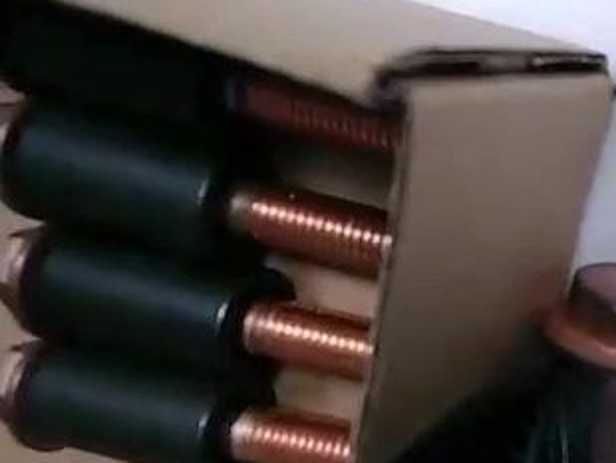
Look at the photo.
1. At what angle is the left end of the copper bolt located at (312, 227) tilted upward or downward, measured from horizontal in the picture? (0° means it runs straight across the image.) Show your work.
Ends: left (229, 204); right (390, 248)
Result: up by 15 degrees
